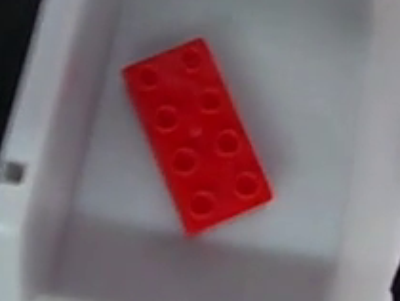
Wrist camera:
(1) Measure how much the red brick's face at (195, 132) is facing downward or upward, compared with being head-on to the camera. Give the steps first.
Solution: Normal (right, down, forward): x=-0.01, y=-0.18, z=-0.98
Result: 12 degrees upward
